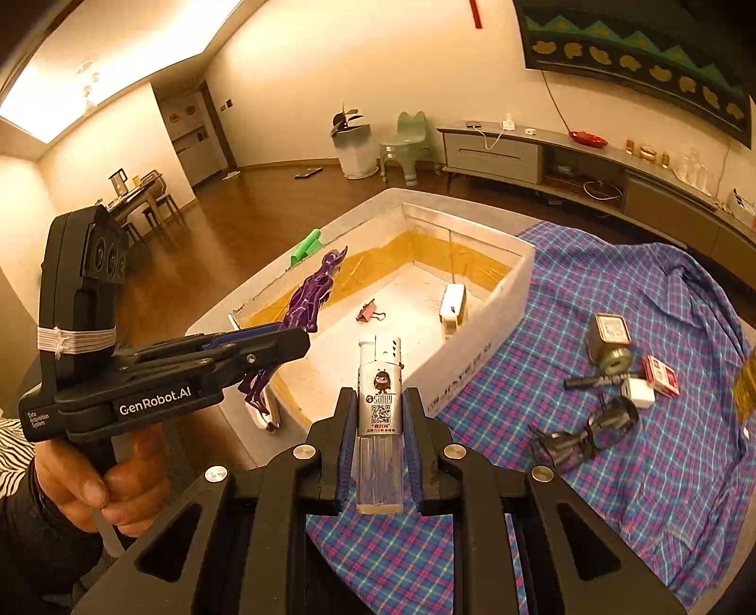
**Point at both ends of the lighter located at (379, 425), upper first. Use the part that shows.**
(380, 335) and (378, 514)

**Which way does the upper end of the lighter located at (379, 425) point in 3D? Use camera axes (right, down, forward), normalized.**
x=0.01, y=-0.85, z=0.53

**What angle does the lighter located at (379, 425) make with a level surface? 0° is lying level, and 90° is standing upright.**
14 degrees

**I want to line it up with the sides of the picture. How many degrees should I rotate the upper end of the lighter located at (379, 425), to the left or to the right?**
turn it 1 degree left

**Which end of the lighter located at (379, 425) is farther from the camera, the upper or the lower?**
upper

